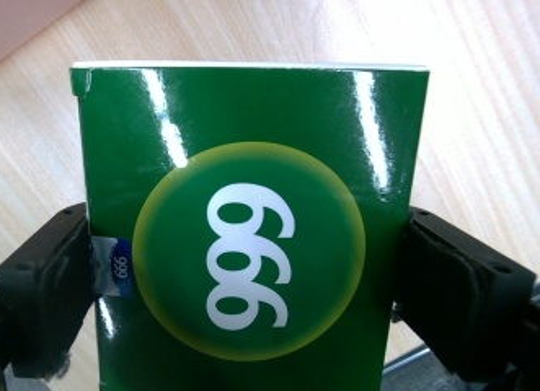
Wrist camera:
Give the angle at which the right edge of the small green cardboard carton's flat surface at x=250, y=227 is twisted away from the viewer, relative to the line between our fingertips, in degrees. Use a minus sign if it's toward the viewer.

-2

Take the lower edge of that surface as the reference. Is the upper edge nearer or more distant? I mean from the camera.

Nearer.

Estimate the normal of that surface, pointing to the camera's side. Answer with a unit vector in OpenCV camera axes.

[0.14, 0.21, -0.97]

